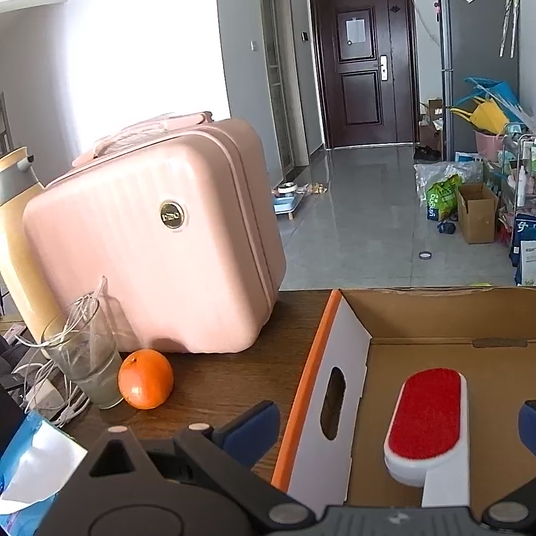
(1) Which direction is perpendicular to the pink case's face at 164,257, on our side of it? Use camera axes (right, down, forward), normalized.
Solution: x=-0.26, y=0.53, z=-0.81
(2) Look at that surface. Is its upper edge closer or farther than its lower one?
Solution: Closer.
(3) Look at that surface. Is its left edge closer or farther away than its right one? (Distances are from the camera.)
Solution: Farther away.
